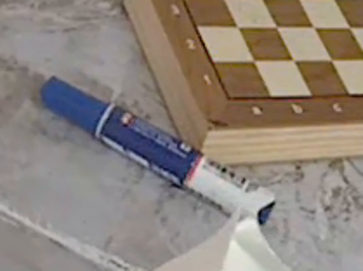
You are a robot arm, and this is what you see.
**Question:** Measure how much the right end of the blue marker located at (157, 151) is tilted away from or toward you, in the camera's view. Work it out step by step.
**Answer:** Ends: right (269, 216); left (42, 85)
Axis, left to right (right, down, forward): [0.87, 0.47, -0.14]
Result: Toward by 9°

